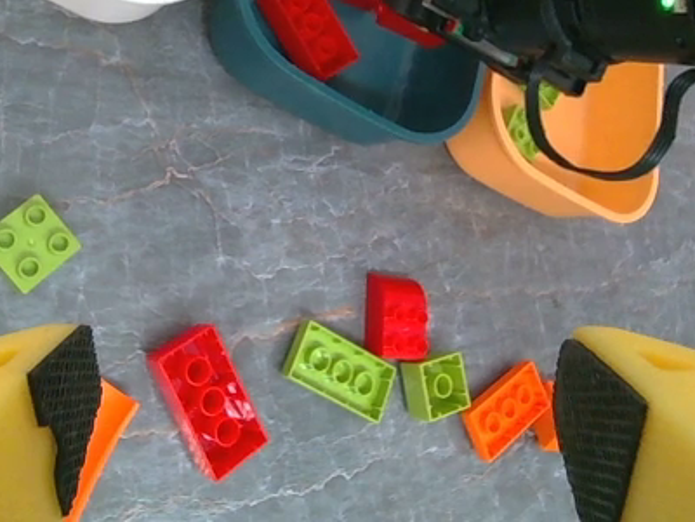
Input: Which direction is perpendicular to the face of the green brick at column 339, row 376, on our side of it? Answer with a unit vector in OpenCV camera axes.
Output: [0.55, -0.04, -0.83]
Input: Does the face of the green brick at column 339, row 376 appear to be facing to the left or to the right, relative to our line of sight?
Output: Right.
